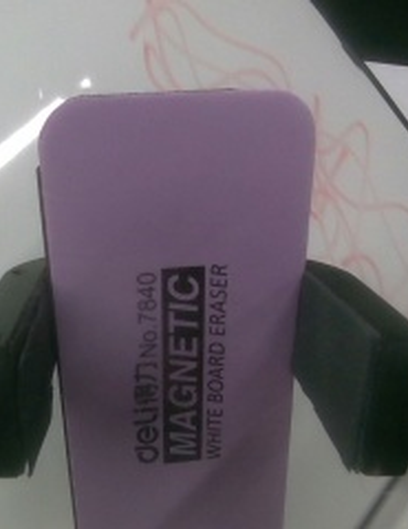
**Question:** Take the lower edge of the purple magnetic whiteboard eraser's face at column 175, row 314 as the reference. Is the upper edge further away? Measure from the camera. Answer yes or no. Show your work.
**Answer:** Normal (right, down, forward): (0.19, 0.17, -0.97)
Result: no

